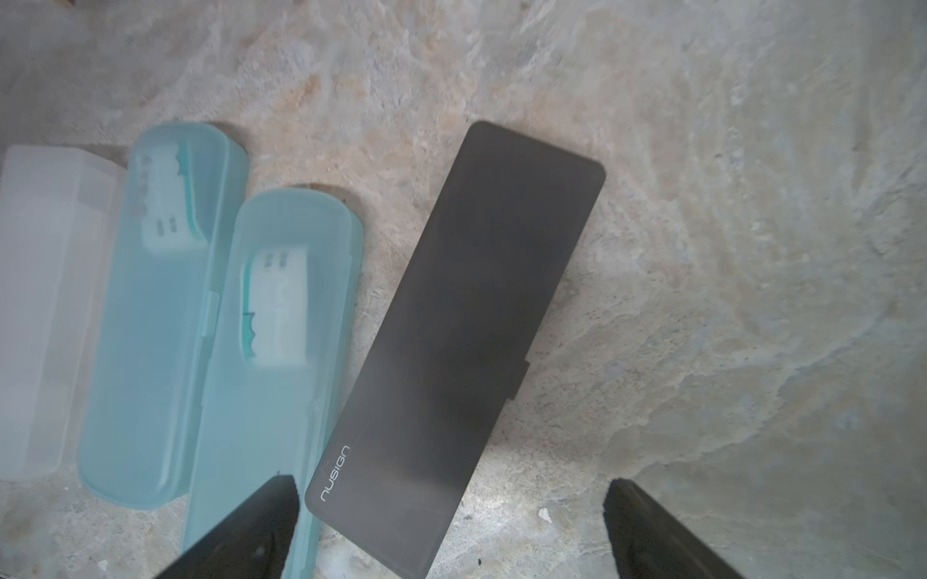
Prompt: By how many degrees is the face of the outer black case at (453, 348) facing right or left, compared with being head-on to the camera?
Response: 9° left

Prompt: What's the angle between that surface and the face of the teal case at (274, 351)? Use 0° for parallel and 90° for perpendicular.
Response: 2°

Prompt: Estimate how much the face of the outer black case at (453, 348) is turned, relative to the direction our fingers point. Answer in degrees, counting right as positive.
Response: -10

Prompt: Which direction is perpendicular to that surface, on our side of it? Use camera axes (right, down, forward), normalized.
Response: (-0.13, -0.10, -0.99)

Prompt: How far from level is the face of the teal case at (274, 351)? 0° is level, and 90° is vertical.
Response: 2°

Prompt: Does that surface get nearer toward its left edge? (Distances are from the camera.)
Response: No

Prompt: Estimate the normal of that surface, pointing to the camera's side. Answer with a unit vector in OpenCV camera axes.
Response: (-0.12, -0.13, -0.98)

